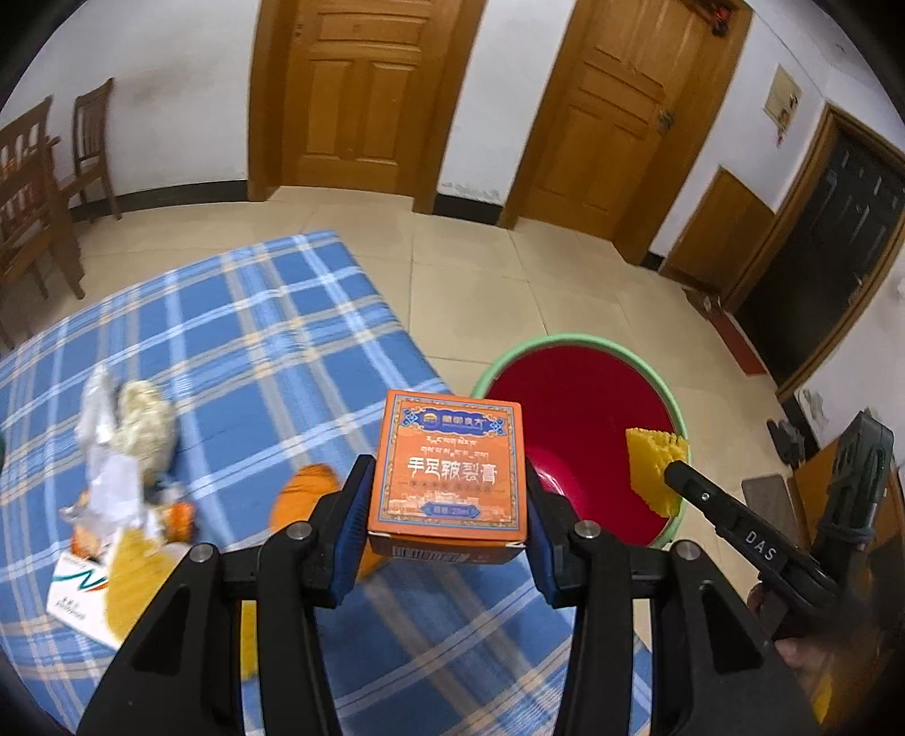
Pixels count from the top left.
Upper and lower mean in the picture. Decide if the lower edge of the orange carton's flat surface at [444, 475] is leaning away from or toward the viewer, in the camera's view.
toward
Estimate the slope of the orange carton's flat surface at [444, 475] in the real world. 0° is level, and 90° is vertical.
7 degrees
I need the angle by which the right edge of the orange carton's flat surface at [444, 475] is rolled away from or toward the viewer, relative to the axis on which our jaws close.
6 degrees away
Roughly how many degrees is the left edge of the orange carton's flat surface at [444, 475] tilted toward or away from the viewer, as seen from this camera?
7 degrees toward
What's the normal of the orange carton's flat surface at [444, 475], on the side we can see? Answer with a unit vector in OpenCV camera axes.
x=0.13, y=-0.58, z=-0.81
